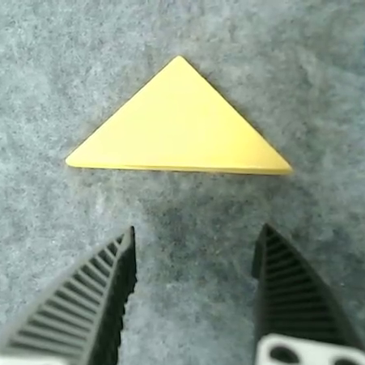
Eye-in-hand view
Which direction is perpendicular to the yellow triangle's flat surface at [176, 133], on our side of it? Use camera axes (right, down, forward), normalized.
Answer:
[-0.21, -0.20, -0.96]
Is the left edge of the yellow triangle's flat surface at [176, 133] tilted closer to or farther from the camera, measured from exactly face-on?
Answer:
Farther from the camera.
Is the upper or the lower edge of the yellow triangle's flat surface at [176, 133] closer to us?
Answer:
The lower edge.
